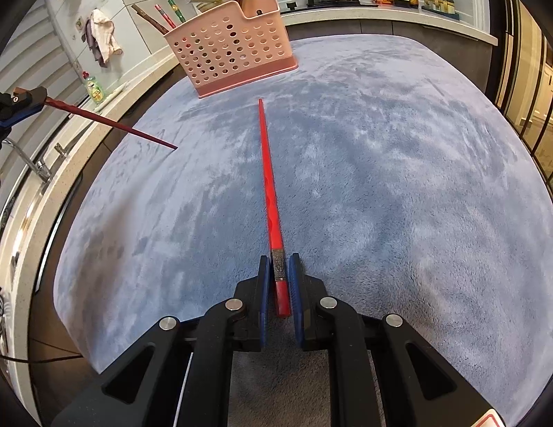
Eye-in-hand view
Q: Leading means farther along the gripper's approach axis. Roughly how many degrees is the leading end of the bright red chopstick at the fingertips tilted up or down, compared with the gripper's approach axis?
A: up by 39 degrees
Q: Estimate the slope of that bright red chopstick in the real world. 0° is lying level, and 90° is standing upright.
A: 0 degrees
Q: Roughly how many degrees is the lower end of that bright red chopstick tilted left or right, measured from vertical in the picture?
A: right by 6 degrees
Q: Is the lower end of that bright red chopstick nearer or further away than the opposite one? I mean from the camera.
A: nearer
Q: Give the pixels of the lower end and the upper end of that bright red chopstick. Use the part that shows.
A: column 284, row 317 and column 260, row 99
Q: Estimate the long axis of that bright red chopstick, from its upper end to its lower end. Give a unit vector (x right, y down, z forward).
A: [0.10, 0.81, -0.57]
